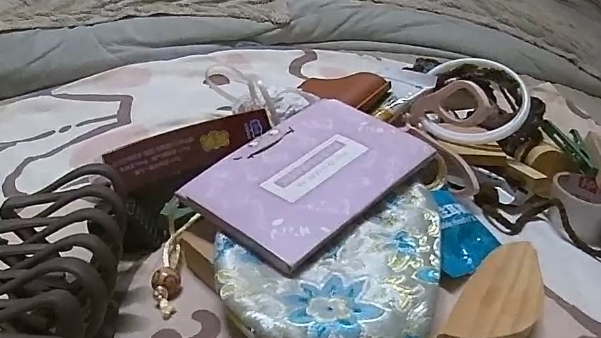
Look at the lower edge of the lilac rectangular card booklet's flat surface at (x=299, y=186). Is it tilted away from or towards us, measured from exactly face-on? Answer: towards us
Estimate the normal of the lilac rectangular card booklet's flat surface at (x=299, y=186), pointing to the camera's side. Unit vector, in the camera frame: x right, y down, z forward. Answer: (-0.05, -0.77, -0.63)
